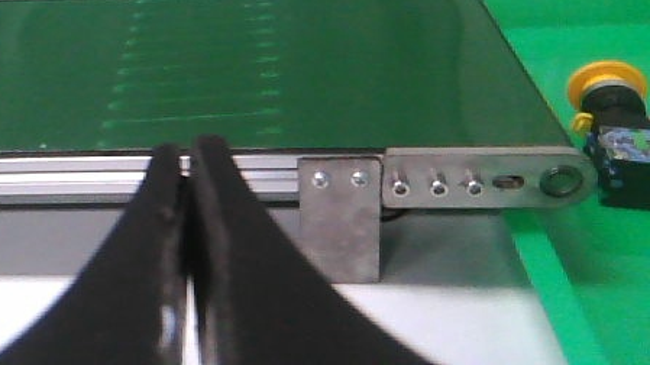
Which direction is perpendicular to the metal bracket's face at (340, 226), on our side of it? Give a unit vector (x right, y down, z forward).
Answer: x=0.05, y=0.66, z=-0.75
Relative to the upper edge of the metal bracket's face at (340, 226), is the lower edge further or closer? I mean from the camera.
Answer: further
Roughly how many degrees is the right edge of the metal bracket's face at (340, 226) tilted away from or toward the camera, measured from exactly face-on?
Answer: 5 degrees away
